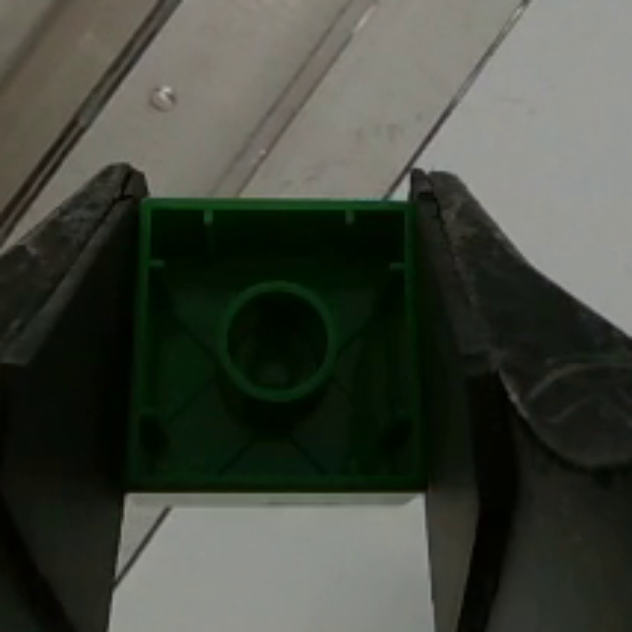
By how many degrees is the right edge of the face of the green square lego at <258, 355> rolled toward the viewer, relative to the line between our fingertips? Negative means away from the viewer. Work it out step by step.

Normal (right, down, forward): x=0.01, y=-0.28, z=-0.96
Line between the fingertips: x=1.00, y=0.00, z=-0.02
Result: -1

